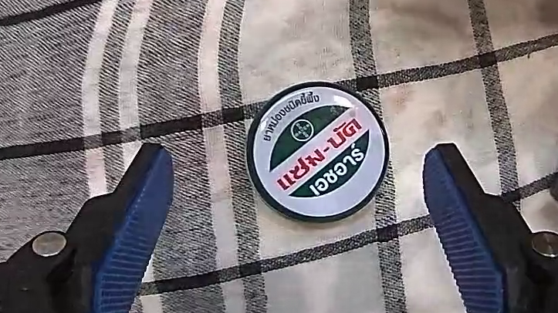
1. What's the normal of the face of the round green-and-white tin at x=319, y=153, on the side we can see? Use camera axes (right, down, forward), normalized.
x=0.00, y=-0.05, z=-1.00
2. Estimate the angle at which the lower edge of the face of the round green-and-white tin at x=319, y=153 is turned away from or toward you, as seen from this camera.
toward by 3°
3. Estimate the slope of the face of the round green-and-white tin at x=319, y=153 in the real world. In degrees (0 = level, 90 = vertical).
0°
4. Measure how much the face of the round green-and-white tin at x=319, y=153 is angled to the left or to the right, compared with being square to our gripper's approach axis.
right by 2°
